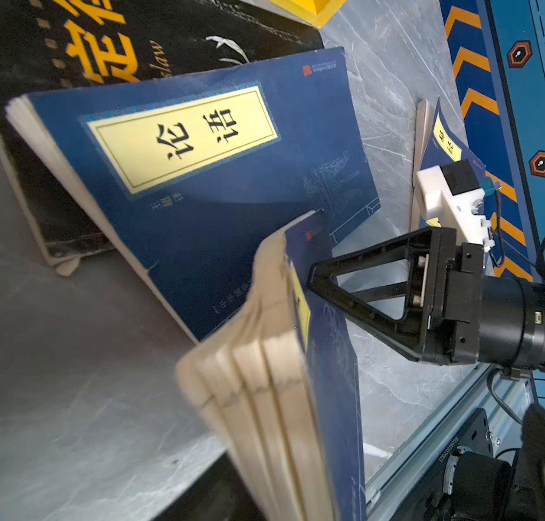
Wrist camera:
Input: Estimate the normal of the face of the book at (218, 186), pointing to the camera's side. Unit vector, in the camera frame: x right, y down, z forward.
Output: x=0.51, y=-0.03, z=-0.86
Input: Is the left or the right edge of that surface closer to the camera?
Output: The left edge.
